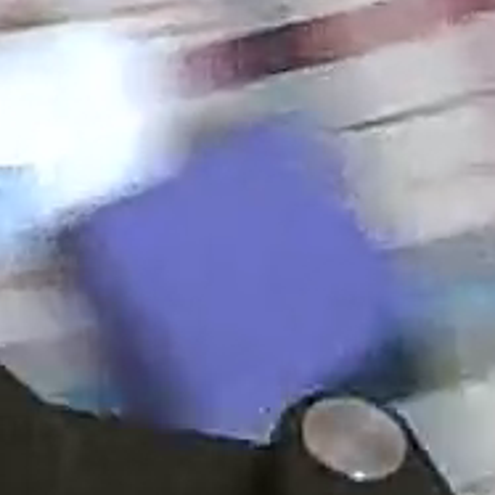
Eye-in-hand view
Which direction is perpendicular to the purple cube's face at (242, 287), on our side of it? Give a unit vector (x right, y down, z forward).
(0.29, -0.49, -0.82)
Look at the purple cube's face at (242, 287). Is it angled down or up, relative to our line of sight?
up
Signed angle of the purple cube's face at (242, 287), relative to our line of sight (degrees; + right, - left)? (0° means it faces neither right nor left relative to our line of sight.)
19
